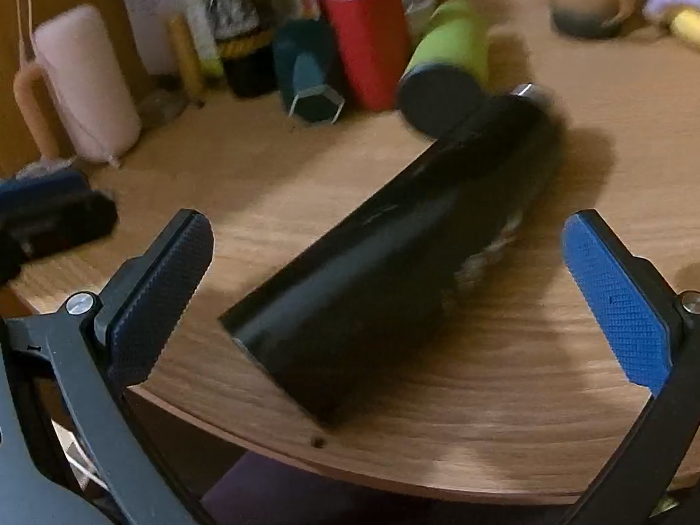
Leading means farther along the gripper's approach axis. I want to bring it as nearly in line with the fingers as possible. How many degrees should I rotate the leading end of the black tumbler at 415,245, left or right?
turn it 45 deg left

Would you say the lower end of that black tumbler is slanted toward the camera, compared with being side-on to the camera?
yes

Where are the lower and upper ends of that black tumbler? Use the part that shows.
268,379 and 549,96

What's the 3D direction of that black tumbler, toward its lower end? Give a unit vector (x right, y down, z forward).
x=-0.71, y=0.65, z=-0.28

